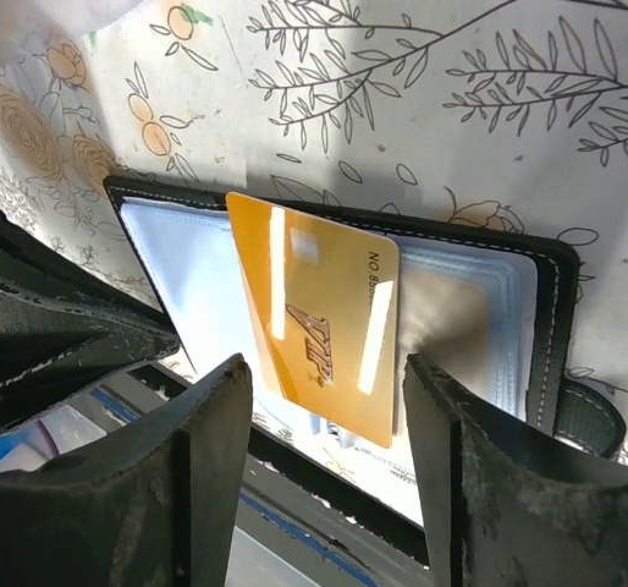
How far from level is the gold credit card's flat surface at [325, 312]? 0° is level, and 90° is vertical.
3°
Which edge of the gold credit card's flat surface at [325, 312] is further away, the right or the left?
the left edge
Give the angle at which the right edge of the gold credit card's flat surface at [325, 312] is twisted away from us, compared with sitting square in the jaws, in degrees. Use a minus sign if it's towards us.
-32
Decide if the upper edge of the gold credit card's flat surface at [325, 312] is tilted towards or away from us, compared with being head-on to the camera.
towards us
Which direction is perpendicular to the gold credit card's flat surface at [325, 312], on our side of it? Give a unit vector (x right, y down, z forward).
x=-0.55, y=0.54, z=-0.63
